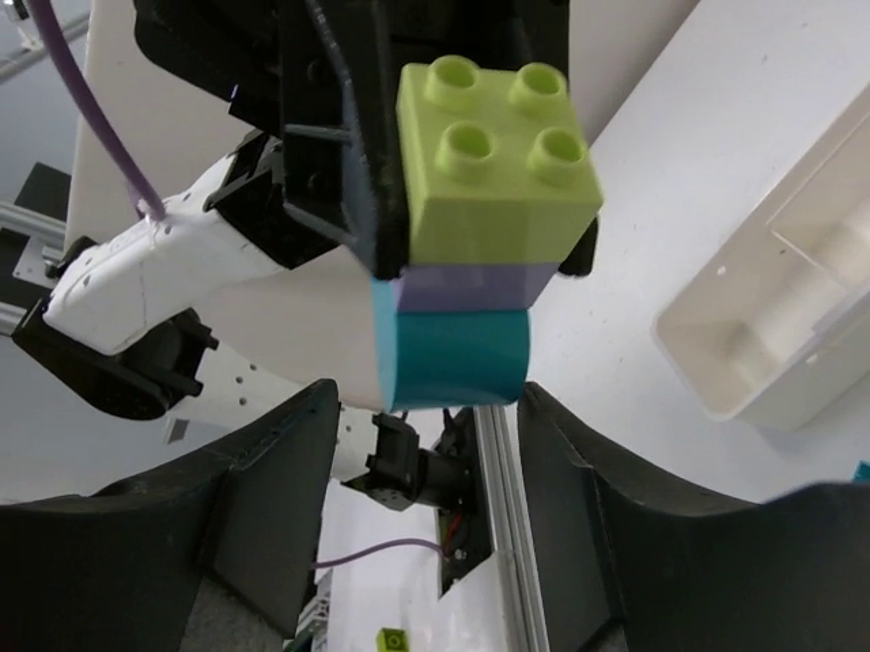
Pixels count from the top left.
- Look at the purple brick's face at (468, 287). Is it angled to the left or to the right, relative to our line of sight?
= to the right
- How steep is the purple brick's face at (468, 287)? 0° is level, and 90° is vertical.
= 77°
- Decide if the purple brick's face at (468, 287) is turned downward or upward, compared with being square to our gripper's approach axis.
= downward
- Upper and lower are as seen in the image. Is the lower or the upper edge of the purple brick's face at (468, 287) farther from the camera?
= the lower edge
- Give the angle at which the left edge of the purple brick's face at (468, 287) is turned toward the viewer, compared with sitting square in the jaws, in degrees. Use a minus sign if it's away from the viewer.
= 7
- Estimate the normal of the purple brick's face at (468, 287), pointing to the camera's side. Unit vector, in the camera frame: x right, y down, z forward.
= (0.11, 0.88, -0.47)
